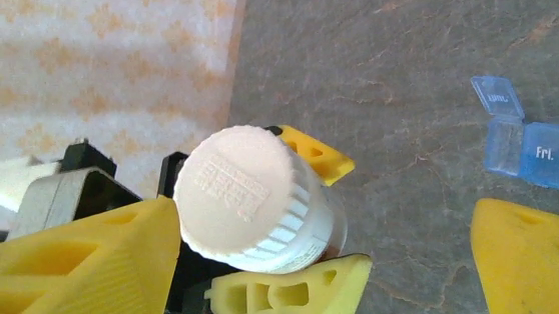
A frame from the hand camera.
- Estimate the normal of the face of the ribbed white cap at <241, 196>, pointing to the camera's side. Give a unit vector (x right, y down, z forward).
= x=-0.34, y=-0.30, z=-0.89
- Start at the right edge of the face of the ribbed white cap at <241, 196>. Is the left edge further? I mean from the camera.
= Yes.
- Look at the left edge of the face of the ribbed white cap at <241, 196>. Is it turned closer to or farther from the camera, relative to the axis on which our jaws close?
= Farther.
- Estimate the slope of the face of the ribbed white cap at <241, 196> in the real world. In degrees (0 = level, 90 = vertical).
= 41 degrees.
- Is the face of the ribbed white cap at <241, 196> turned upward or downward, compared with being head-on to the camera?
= Up.
